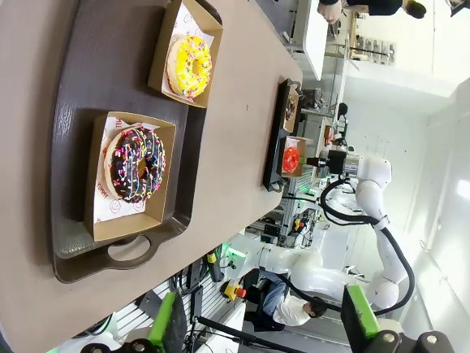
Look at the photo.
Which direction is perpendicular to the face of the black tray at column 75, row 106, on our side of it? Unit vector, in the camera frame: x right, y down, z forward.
[0.90, 0.20, -0.39]
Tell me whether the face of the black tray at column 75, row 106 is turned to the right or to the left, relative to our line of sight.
right
